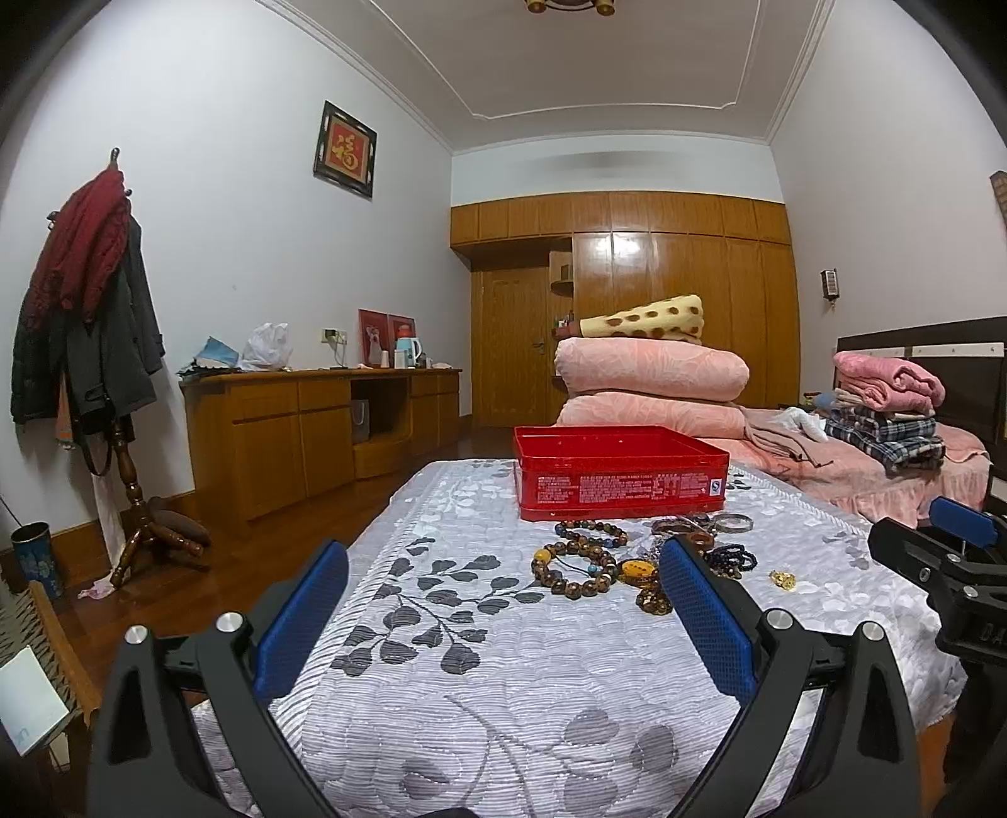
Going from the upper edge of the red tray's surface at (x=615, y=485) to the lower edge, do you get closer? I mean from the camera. no
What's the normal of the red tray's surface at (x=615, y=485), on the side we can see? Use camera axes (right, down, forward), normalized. (0.01, 0.08, -1.00)
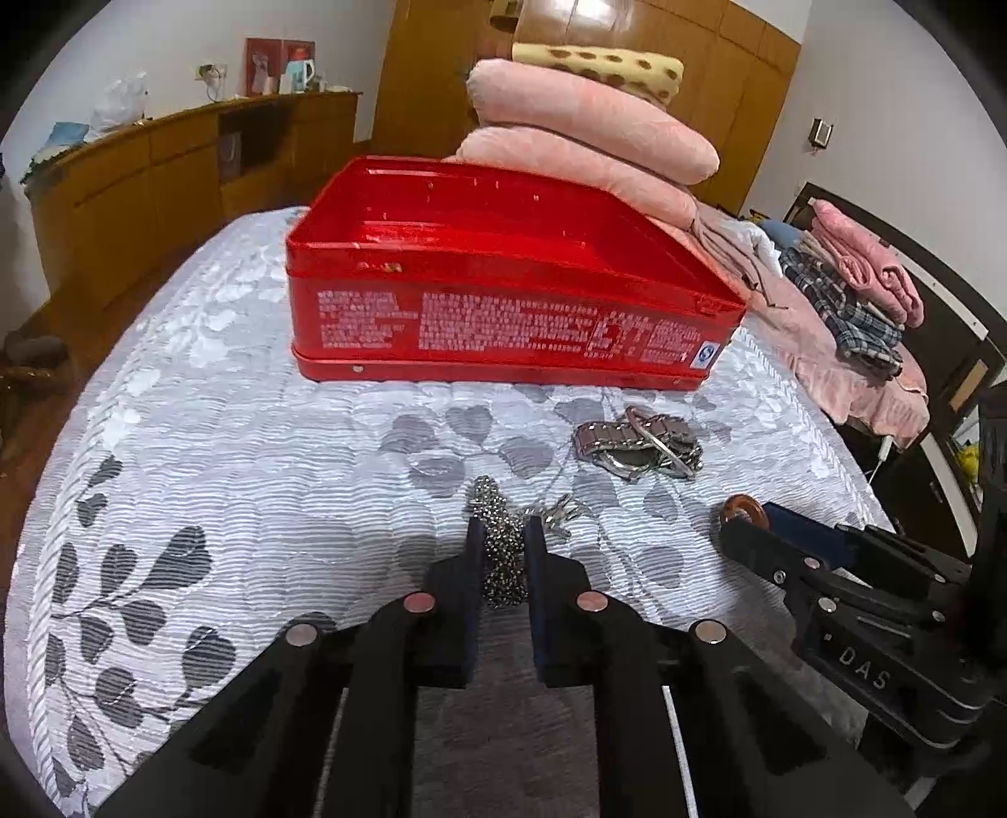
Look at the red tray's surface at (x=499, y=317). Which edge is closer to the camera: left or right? left
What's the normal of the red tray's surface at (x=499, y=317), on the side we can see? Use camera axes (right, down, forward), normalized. (0.20, 0.71, -0.67)
